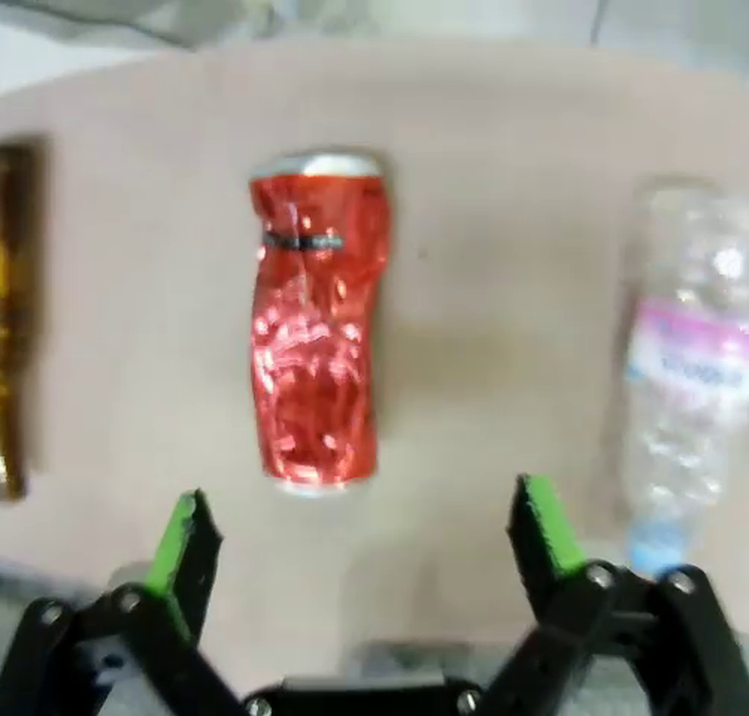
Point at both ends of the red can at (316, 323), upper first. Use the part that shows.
(320, 152) and (315, 493)

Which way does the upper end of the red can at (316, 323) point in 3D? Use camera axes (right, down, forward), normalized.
(0.04, -0.97, -0.23)

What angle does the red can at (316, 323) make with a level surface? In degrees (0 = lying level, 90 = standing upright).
3 deg

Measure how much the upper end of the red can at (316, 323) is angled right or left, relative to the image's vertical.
1 deg right

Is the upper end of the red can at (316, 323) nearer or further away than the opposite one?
nearer

